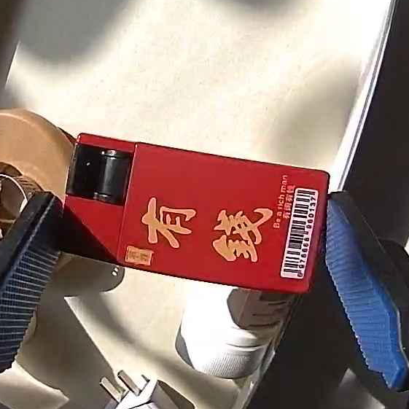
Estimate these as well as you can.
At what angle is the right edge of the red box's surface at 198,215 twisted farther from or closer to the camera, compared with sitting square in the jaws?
closer to the camera by 2 degrees

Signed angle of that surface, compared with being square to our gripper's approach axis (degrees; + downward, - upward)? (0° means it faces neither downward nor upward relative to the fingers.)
-26

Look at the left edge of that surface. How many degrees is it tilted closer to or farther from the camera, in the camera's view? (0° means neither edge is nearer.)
farther from the camera by 1 degree

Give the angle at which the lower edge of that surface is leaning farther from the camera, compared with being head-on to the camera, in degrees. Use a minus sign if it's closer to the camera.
7

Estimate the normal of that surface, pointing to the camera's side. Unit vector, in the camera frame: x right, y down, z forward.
[0.00, 0.09, -1.00]

